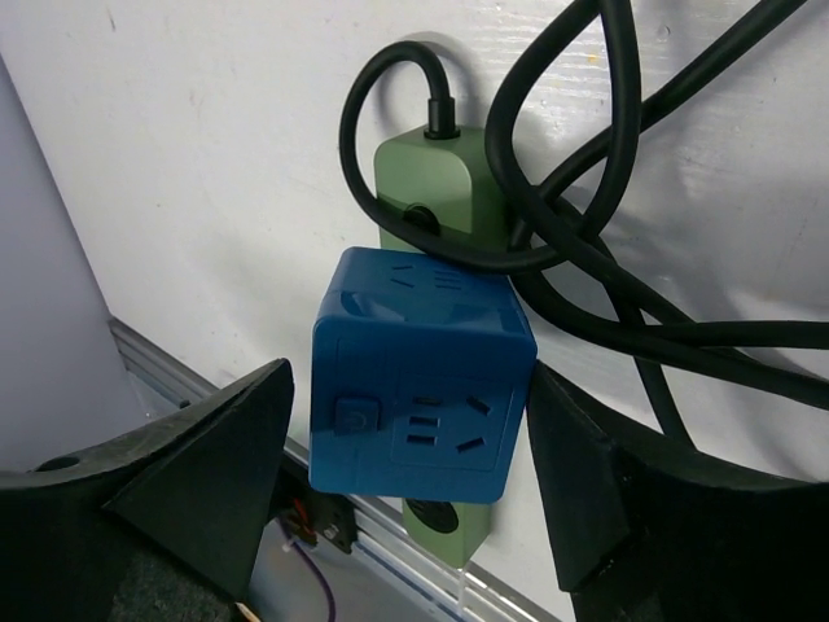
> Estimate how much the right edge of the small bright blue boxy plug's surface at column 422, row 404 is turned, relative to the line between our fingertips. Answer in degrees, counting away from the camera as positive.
2
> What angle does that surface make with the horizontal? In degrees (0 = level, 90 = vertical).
39 deg
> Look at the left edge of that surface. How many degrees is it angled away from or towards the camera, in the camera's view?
towards the camera by 1 deg
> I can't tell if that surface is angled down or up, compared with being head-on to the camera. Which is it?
down
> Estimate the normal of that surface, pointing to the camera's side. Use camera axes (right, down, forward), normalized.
x=0.00, y=0.40, z=-0.92
